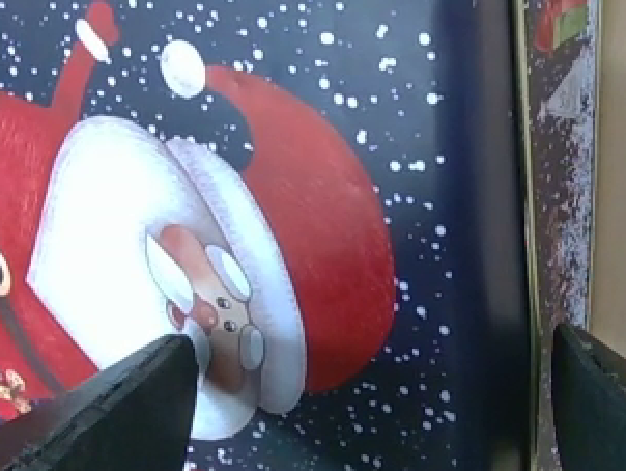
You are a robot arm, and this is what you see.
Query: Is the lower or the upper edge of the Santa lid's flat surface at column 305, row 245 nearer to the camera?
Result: The upper edge.
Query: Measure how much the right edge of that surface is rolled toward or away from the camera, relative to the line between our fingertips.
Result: 29° toward the camera.
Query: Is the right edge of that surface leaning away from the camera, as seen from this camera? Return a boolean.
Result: False
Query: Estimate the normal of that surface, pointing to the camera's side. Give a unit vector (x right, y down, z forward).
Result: x=-0.56, y=0.34, z=-0.75
